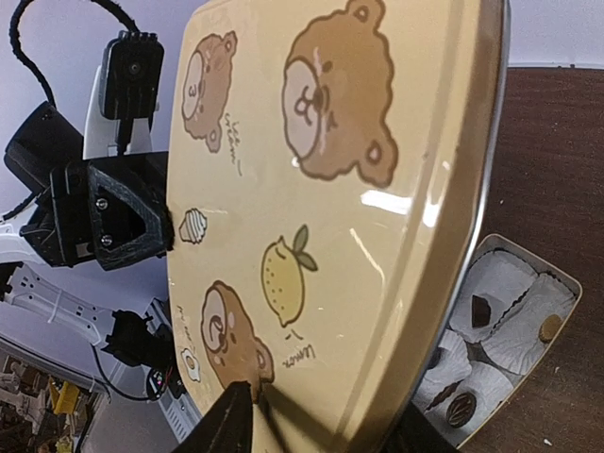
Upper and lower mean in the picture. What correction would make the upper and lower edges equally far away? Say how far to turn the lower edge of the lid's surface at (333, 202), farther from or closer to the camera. 0°
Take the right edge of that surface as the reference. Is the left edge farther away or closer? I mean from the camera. Farther away
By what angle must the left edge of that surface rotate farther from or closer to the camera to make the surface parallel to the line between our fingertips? Turn it 44° closer to the camera
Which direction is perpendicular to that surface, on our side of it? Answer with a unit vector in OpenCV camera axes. (-0.71, 0.06, -0.70)
